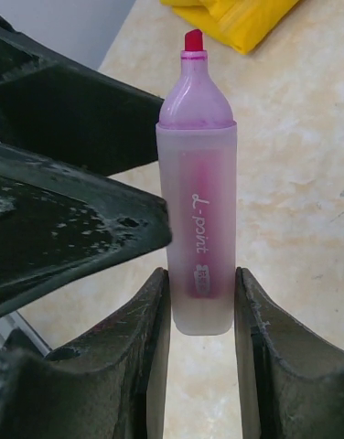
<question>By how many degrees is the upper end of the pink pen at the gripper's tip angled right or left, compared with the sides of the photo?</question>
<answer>3 deg left.</answer>
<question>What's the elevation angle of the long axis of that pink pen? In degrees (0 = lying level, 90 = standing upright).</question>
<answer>40 deg.</answer>
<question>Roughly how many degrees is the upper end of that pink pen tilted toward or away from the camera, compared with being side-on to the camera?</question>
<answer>23 deg toward the camera.</answer>
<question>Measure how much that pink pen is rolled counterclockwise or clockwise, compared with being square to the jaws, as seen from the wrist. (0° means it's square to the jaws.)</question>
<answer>2 deg counterclockwise.</answer>
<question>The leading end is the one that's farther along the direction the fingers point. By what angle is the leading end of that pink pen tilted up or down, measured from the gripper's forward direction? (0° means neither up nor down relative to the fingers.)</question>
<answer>65 deg up.</answer>
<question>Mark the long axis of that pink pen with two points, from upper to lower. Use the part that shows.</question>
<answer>(192, 30) and (205, 335)</answer>
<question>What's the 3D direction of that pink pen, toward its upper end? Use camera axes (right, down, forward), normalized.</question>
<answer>(-0.07, -0.91, -0.41)</answer>
